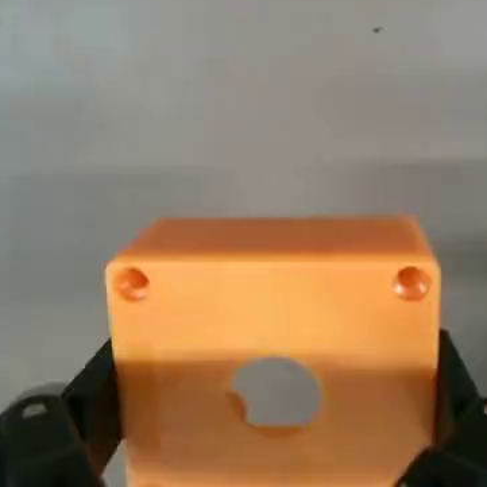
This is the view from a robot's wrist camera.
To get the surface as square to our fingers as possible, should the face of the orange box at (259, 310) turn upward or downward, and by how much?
turn it up by 2°
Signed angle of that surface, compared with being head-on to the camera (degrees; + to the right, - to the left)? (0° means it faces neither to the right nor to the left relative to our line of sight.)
-7
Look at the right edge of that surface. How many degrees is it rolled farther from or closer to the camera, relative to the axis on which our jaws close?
0°
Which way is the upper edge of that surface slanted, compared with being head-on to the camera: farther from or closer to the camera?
closer
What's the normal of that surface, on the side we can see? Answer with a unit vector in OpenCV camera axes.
x=-0.15, y=0.29, z=-0.95
